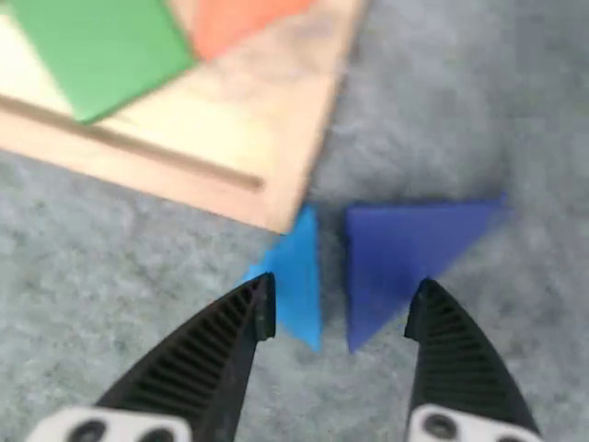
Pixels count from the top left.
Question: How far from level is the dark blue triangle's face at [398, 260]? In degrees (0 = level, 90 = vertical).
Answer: 8°

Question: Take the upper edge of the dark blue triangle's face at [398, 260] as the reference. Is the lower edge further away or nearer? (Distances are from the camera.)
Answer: further away

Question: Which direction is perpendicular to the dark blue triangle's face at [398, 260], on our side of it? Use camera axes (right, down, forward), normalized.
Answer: x=0.04, y=0.42, z=-0.91

